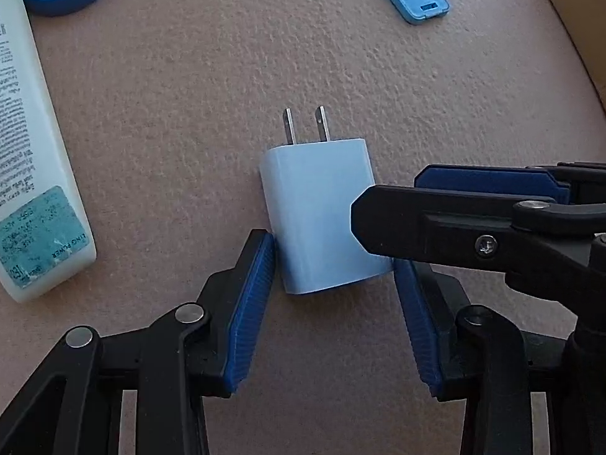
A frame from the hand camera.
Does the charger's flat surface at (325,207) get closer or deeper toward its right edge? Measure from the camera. deeper
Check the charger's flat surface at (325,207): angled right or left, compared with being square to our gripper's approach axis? right
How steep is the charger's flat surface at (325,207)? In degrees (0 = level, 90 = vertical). 6 degrees
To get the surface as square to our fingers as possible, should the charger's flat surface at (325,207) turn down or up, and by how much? turn it down by 33 degrees
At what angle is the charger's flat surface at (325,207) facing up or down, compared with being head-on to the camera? up by 8 degrees
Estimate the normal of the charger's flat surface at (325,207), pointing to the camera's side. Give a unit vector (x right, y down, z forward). x=0.20, y=-0.08, z=-0.98
